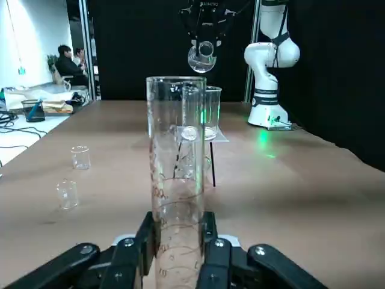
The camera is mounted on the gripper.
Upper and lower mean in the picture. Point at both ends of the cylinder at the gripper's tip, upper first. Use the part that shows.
(x=174, y=77) and (x=178, y=288)
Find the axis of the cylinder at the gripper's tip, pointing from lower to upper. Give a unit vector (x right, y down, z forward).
x=0.00, y=-0.97, z=-0.22
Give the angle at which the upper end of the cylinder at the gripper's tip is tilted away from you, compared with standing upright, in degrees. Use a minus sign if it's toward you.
8
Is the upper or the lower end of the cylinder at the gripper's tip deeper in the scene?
lower
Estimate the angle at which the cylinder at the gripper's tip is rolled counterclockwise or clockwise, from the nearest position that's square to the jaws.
0 deg
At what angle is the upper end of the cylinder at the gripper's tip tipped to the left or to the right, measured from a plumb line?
left by 2 deg
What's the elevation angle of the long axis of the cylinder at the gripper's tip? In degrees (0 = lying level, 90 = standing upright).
82 deg
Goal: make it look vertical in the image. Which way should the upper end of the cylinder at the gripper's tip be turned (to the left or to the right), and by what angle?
turn it right by 1 deg
